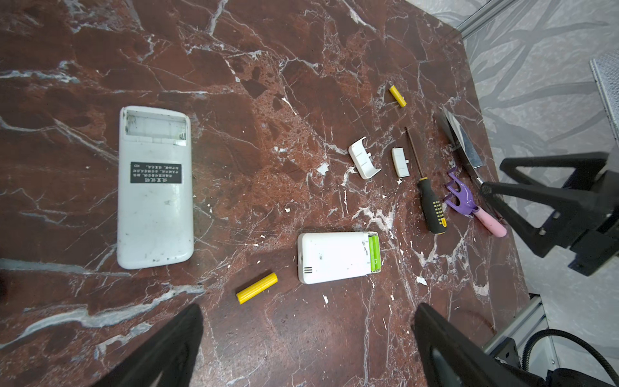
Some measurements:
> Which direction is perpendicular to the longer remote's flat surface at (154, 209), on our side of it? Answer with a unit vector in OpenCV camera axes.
x=0.51, y=-0.18, z=-0.84
